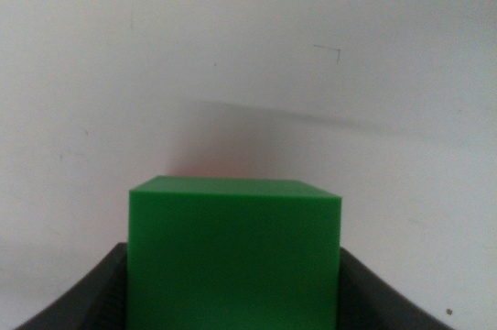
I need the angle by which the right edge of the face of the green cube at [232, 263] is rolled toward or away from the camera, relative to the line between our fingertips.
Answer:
2 deg away from the camera
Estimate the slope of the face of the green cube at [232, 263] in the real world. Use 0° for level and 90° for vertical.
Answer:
10 deg
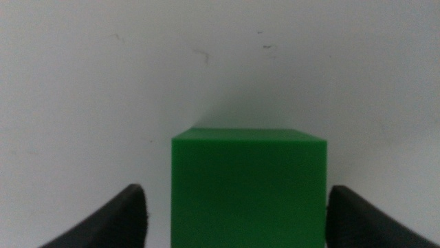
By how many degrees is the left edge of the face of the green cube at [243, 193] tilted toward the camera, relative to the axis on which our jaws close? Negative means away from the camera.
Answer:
1
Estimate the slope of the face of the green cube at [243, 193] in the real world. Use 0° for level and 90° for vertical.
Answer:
2 deg
